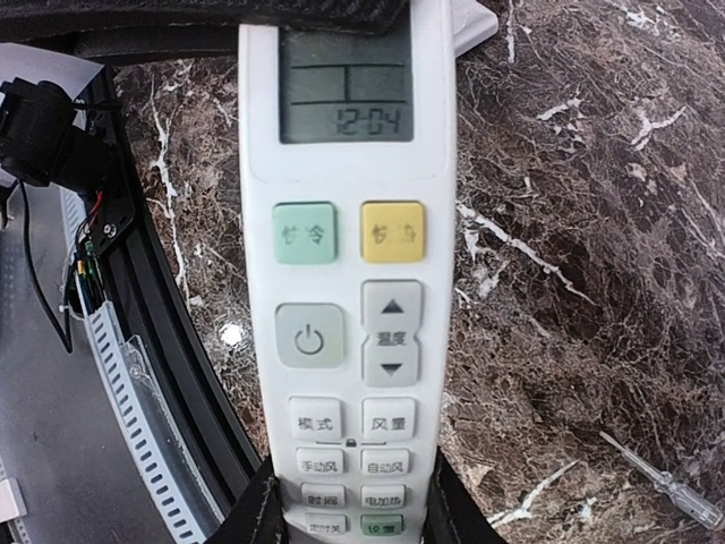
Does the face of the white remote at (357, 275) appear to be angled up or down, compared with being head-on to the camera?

Down.

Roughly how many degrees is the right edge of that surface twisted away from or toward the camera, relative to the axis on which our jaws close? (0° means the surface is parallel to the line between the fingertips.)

2 degrees toward.

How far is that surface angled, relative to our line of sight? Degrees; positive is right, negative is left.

-2

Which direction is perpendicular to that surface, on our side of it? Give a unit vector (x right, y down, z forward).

(-0.01, 0.26, -0.97)

